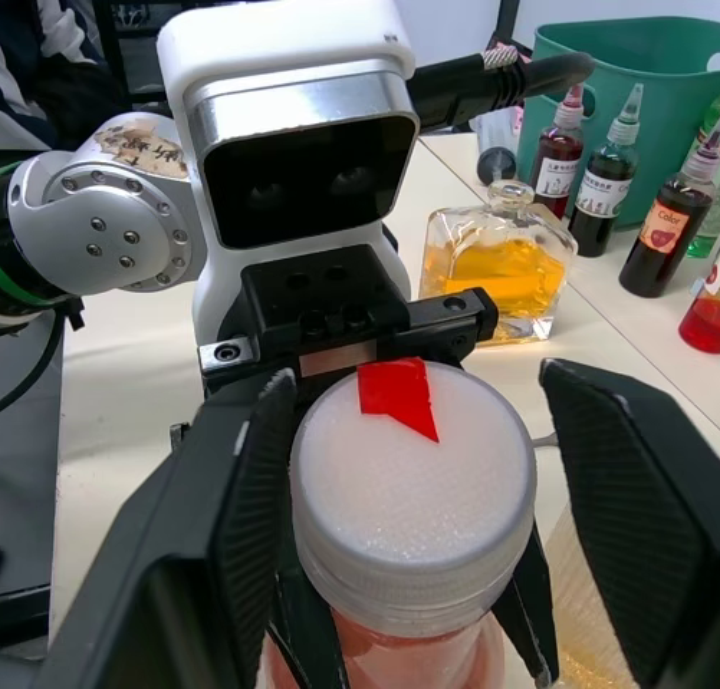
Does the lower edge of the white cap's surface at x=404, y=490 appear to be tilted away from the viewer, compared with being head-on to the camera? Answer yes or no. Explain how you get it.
Normal (right, down, forward): [0.02, -0.69, -0.72]
Result: No

